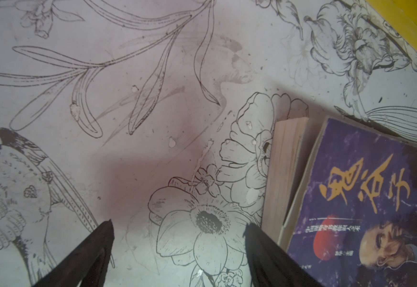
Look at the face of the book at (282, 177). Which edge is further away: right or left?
Left
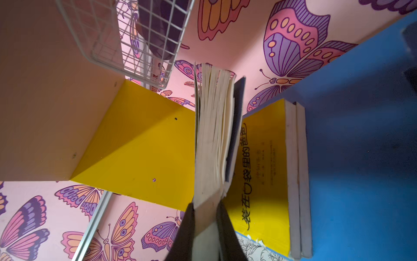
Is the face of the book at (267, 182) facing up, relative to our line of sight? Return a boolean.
True
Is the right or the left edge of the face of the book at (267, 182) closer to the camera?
Right
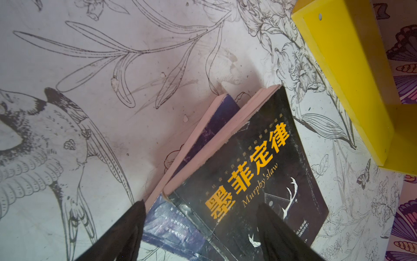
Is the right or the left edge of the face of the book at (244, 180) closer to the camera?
Left
